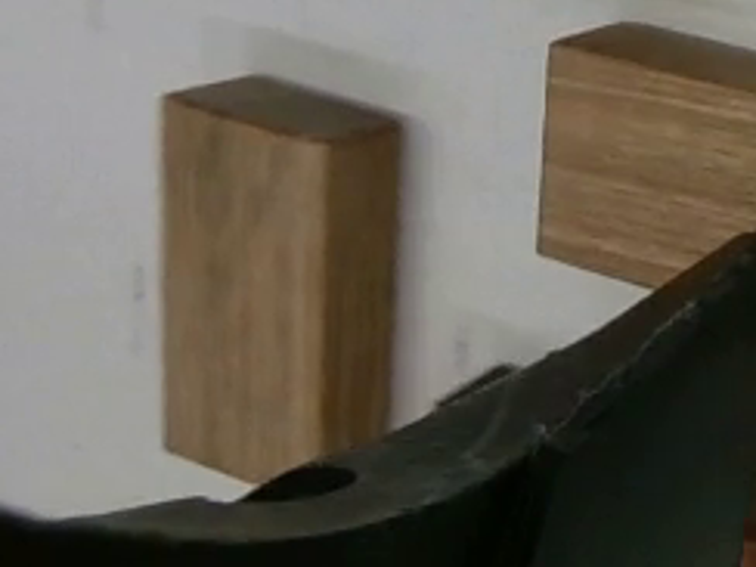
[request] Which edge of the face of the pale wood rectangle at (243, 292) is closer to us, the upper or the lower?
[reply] upper
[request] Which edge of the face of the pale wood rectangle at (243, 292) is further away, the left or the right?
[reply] left
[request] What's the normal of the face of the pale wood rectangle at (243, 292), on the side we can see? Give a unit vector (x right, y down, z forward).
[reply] x=-0.66, y=0.32, z=-0.68
